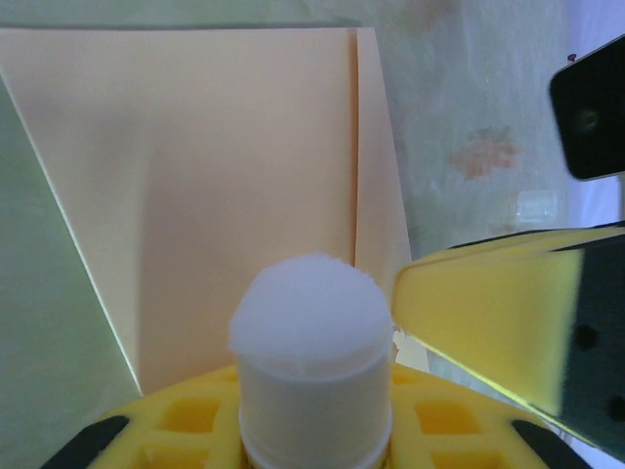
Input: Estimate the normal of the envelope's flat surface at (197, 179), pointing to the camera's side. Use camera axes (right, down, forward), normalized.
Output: [0.75, 0.01, -0.66]
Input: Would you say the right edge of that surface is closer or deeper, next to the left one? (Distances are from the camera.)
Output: Deeper
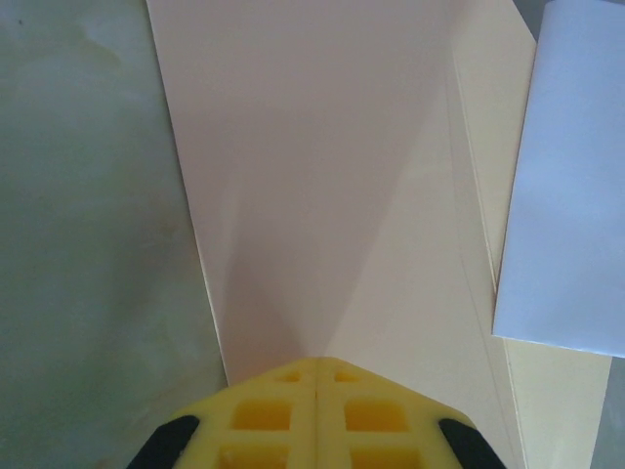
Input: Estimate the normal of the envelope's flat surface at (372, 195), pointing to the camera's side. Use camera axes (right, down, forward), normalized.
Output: [0.56, -0.06, -0.82]
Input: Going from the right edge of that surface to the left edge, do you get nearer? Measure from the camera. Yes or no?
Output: Yes
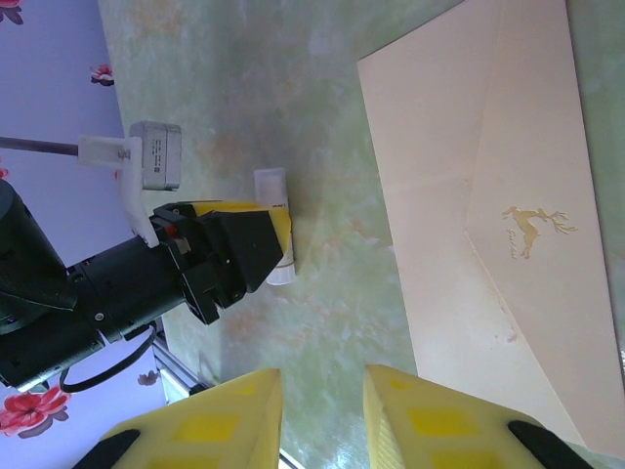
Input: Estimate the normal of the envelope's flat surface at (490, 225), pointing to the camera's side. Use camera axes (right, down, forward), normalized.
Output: [-0.75, 0.21, -0.63]
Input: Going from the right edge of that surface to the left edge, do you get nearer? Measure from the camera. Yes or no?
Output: No
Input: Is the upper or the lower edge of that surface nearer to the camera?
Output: The upper edge
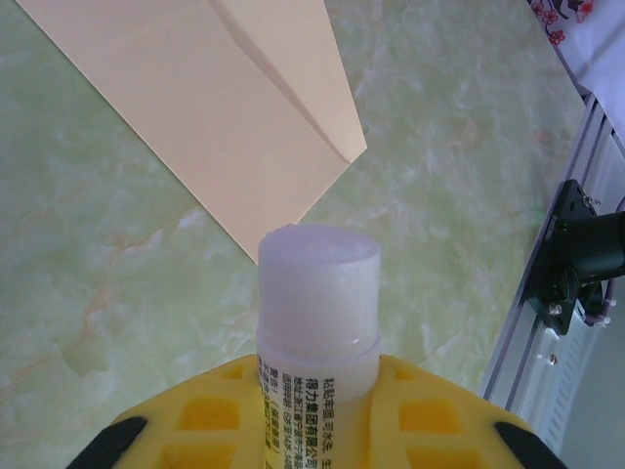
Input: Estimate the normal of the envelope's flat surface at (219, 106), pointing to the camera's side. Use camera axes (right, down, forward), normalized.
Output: [0.54, -0.19, -0.82]
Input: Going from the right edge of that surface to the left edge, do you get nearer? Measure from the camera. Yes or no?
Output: Yes
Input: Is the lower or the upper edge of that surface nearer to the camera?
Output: The lower edge
